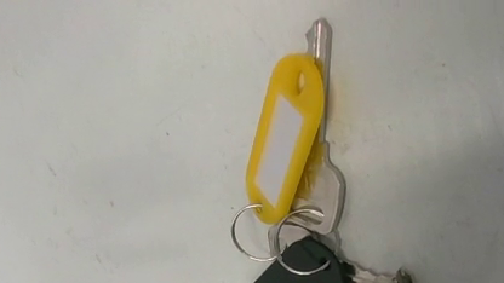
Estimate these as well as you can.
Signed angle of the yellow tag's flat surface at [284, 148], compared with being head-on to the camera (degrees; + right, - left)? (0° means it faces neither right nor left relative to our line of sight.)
-51
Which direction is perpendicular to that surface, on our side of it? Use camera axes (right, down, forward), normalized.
x=-0.81, y=0.07, z=-0.58
